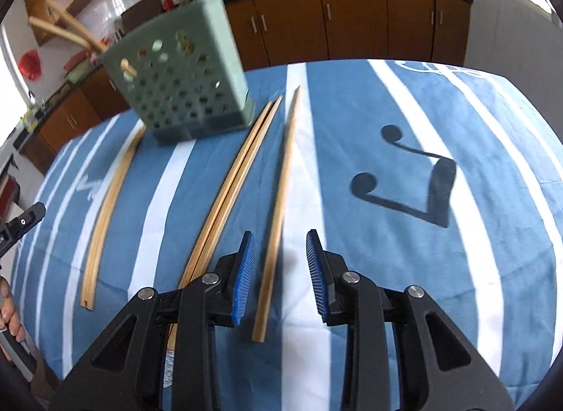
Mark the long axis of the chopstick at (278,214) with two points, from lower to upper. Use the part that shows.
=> (258,342) and (297,86)
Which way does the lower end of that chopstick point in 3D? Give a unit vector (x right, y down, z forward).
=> [-0.13, 0.86, -0.49]
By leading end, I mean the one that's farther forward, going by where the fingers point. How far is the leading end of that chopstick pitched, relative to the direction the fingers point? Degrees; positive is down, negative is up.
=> -40
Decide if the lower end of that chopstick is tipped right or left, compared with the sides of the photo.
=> left
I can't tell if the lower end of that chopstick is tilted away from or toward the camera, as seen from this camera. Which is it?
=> toward
